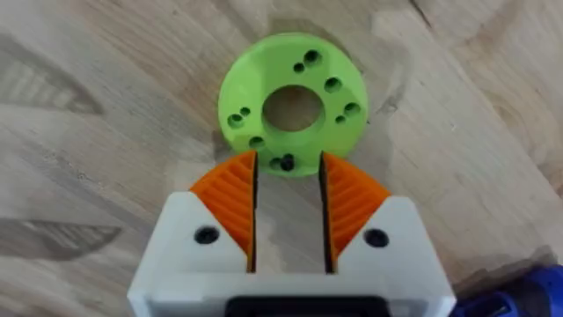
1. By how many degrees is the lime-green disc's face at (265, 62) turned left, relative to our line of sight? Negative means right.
2
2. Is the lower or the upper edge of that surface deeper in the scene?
The lower edge
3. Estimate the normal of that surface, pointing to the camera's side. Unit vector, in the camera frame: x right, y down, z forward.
(0.01, 0.52, -0.85)
